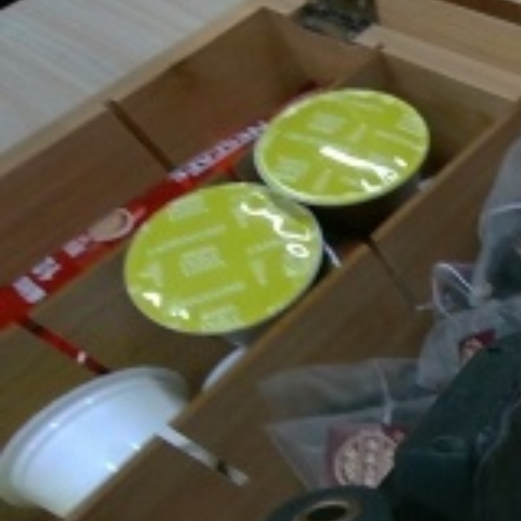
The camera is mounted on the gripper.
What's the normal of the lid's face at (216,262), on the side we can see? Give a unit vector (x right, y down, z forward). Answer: [-0.33, -0.52, -0.79]
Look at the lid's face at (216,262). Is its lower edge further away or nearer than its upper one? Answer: nearer
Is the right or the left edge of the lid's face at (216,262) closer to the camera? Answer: right
